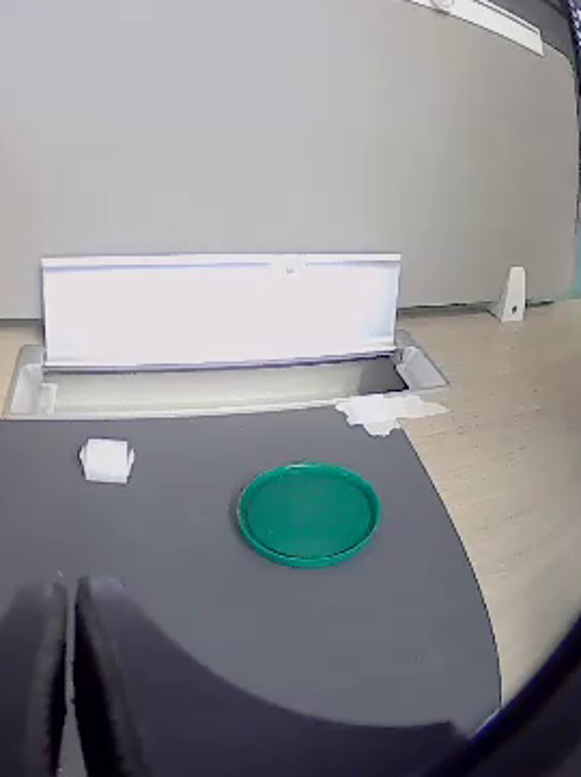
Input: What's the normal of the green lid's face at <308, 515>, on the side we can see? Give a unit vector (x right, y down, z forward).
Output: x=0.11, y=-0.84, z=-0.53
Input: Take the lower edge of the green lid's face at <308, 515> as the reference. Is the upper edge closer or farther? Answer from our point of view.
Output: Farther.
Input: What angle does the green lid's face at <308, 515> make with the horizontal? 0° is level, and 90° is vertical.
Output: 1°.
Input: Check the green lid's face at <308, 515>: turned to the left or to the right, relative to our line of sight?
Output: To the right.
